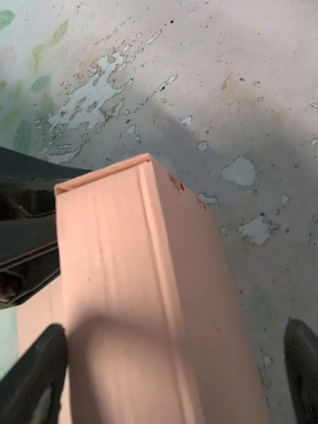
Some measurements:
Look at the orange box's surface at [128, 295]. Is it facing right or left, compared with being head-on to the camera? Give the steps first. Normal (right, down, forward): [-0.29, -0.22, -0.93]
Result: left
